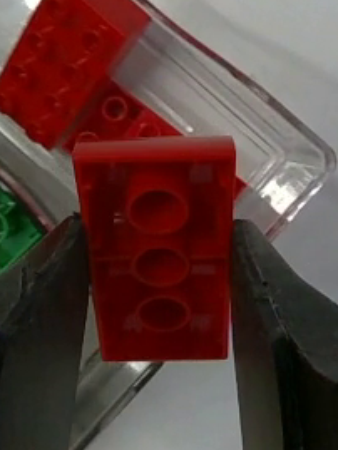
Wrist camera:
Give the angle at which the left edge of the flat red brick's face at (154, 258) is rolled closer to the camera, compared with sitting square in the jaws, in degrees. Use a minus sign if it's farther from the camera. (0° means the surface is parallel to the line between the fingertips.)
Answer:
0
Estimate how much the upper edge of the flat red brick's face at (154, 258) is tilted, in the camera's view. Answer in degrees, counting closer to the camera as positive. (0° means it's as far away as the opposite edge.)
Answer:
40
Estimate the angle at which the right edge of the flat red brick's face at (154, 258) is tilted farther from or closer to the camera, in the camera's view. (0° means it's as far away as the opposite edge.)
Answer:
3 degrees closer.
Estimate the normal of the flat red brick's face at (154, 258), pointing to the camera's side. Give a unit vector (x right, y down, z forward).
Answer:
x=-0.02, y=0.61, z=-0.79
